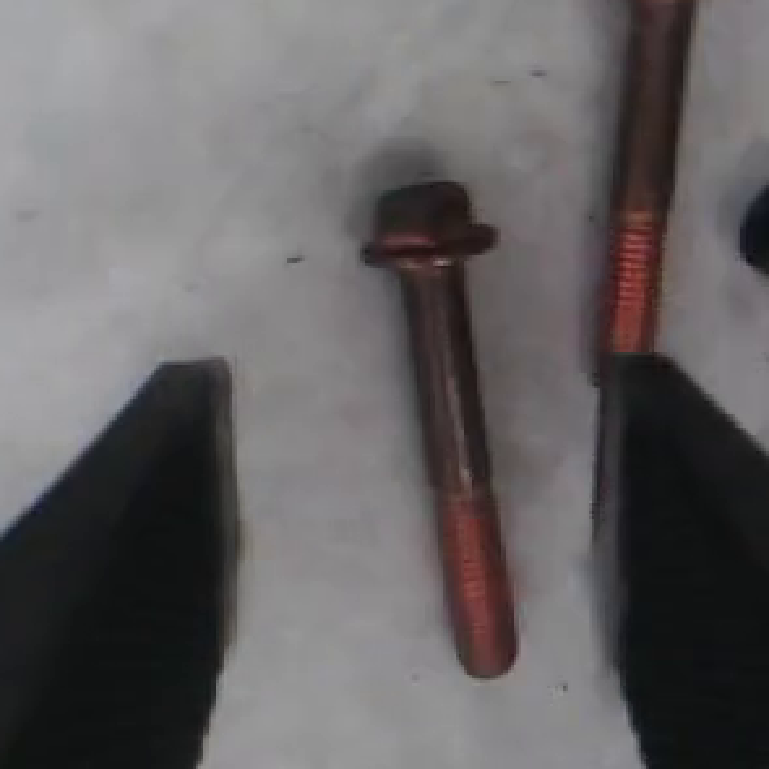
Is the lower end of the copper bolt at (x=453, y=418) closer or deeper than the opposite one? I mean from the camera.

deeper

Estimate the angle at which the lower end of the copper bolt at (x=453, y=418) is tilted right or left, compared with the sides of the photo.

8 deg right

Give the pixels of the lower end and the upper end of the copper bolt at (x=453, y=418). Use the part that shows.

(x=490, y=677) and (x=420, y=186)

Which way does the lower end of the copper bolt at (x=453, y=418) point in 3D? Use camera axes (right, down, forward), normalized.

x=0.14, y=0.95, z=0.28

